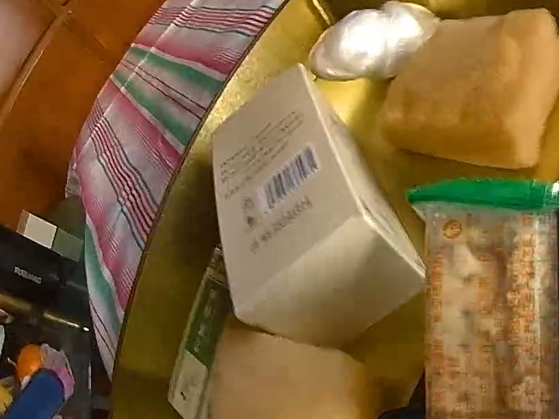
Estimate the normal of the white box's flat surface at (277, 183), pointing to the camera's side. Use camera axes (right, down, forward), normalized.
x=-0.63, y=-0.46, z=-0.62
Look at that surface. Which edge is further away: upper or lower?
upper
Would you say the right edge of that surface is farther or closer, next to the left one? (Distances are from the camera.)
closer
